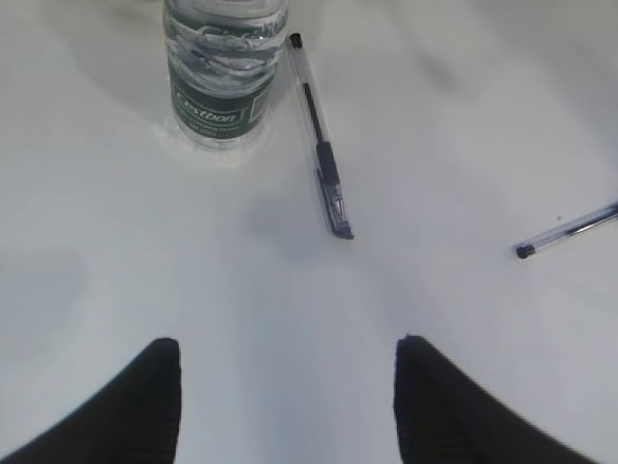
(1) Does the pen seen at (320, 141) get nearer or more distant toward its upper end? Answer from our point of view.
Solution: more distant
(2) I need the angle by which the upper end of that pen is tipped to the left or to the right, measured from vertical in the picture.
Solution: 13° left
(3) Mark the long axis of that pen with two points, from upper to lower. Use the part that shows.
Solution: (296, 33) and (343, 241)
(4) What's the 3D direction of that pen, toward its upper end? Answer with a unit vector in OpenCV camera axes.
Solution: x=-0.20, y=-0.95, z=0.24
